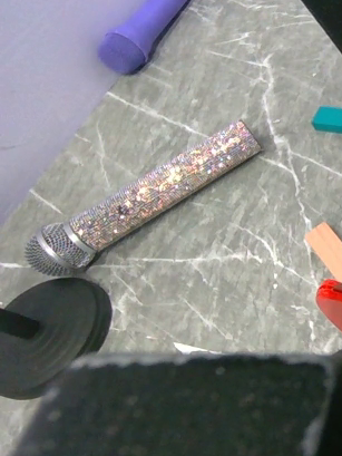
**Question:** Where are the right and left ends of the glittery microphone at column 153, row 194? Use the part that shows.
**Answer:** column 250, row 132 and column 34, row 268

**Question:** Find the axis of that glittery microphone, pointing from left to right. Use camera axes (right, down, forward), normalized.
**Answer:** [0.78, -0.60, -0.15]

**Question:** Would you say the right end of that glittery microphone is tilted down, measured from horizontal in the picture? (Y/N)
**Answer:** N

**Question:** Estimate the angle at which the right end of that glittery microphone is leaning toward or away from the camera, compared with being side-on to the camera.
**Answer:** toward the camera by 8 degrees

